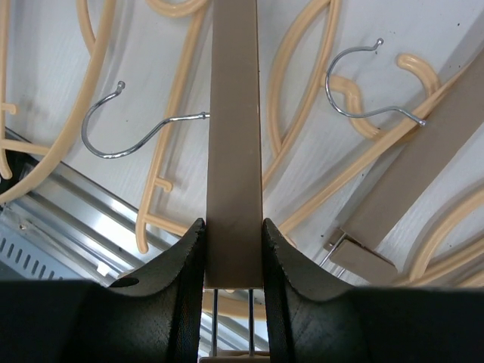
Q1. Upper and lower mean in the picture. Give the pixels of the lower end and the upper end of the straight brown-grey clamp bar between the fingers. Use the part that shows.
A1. (x=236, y=288) and (x=233, y=0)

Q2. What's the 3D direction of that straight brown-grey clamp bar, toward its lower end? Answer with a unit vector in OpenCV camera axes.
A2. (0.02, 0.97, -0.24)

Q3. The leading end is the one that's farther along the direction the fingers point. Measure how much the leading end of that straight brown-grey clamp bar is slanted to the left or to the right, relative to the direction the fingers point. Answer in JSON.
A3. {"direction": "left", "degrees": 1}

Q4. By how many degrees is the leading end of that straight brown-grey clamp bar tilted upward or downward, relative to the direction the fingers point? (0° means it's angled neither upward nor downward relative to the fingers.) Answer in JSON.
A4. {"direction": "up", "degrees": 27}

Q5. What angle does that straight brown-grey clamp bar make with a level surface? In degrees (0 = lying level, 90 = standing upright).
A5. 18°.

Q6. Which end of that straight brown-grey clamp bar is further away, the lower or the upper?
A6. Upper.

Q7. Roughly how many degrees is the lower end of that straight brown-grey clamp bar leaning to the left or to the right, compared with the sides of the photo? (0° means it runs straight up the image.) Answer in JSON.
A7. {"direction": "right", "degrees": 1}

